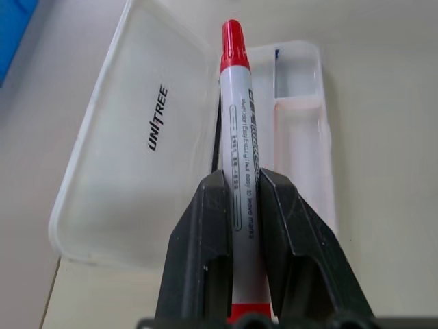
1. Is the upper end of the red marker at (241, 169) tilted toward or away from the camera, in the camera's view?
away
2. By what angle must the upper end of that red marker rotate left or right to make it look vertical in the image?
turn it 3° right
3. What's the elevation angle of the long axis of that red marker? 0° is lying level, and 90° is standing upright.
2°
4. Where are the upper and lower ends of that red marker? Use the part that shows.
(232, 20) and (249, 320)
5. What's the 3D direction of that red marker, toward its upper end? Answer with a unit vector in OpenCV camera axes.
x=-0.02, y=-0.91, z=0.41
